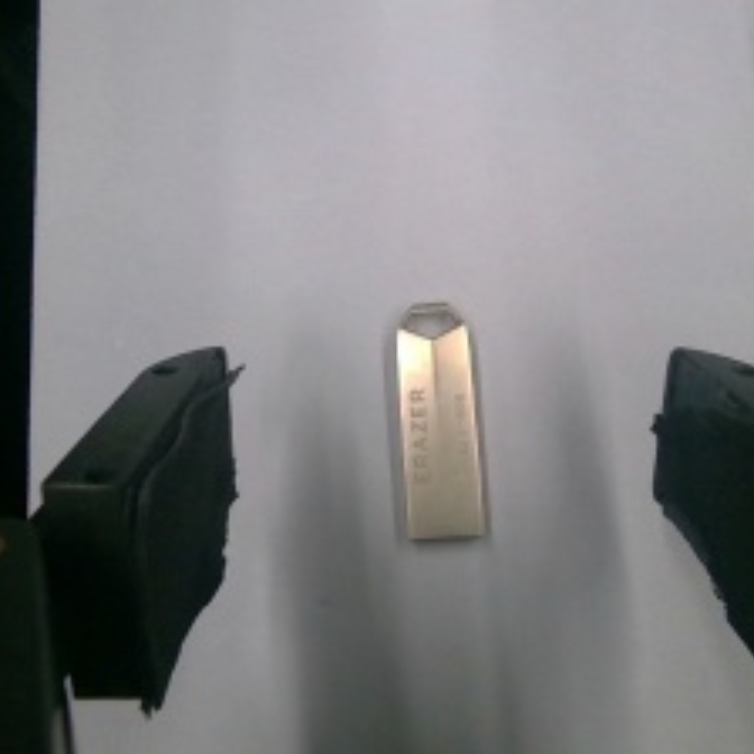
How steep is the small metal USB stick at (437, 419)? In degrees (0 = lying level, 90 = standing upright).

0 degrees

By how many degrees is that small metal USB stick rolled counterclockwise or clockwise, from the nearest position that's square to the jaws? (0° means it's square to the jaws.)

3 degrees counterclockwise

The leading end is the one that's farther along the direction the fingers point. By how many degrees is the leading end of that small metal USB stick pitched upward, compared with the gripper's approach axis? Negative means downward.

61

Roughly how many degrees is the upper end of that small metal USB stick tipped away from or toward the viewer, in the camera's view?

5 degrees away from the viewer

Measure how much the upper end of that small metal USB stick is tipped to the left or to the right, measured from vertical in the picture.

3 degrees to the left

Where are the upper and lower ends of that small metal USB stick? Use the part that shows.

(430, 303) and (444, 538)

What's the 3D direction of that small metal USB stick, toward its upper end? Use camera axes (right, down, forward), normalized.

x=-0.05, y=-0.99, z=0.15

